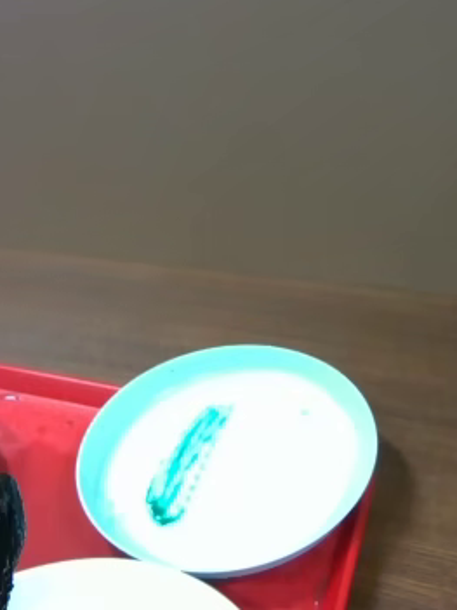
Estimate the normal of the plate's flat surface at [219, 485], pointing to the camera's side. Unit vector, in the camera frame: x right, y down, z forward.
[-0.09, -0.84, -0.54]
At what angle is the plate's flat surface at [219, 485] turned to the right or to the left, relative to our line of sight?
left by 8°
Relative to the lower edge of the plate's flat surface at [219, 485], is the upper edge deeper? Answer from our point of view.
yes
